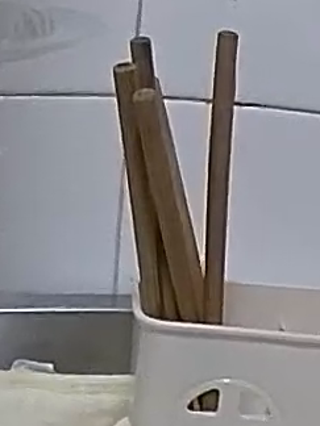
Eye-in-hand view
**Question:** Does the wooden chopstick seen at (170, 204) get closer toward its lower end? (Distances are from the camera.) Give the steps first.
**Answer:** Ends: lower (196, 320); upper (145, 88)
Axis, upper to lower (right, down, forward): [0.19, 0.81, 0.56]
Result: no

